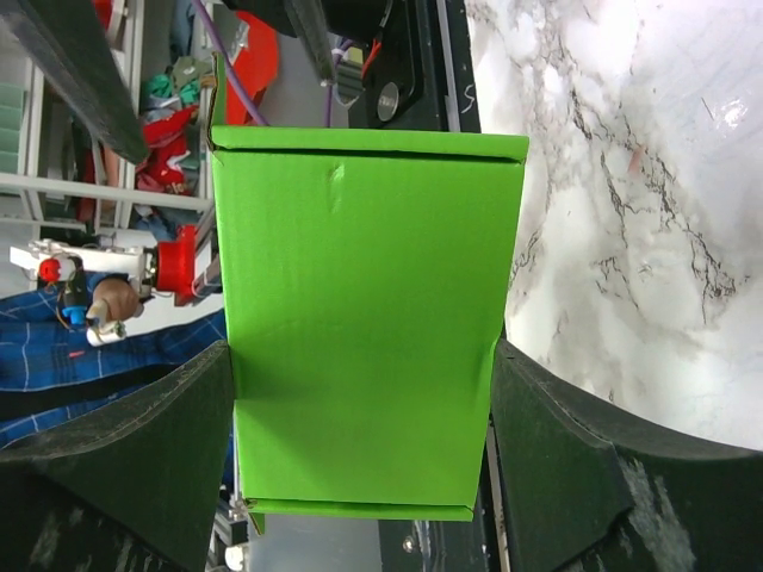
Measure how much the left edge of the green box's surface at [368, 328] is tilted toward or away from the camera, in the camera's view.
Away from the camera by 2°.

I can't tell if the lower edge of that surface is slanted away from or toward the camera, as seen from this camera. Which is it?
Away from the camera.

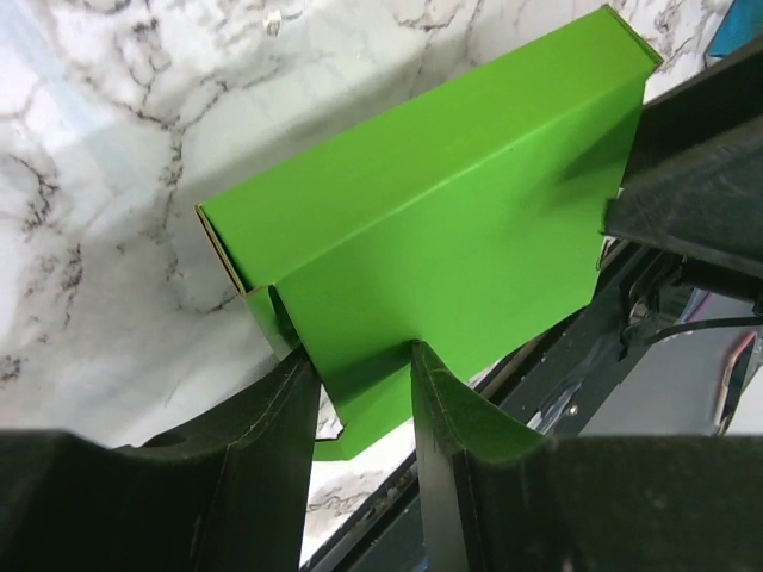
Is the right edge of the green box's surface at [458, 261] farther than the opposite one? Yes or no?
Yes.

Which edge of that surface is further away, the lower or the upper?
The lower edge.

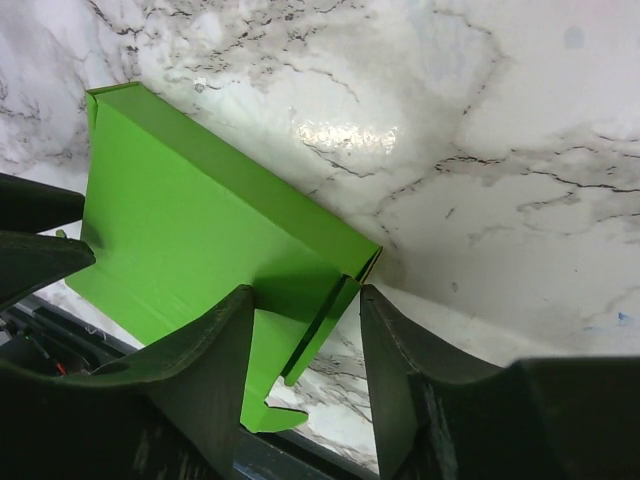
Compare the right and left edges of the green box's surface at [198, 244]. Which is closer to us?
The right edge.

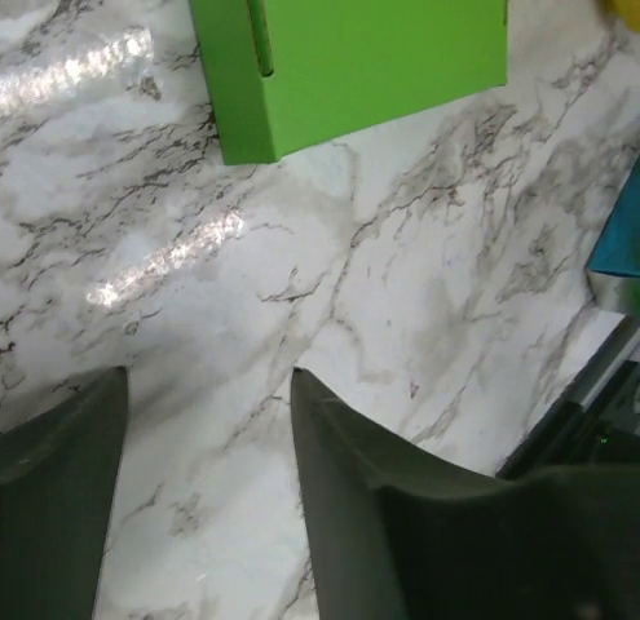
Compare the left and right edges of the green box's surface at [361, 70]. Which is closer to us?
The left edge.

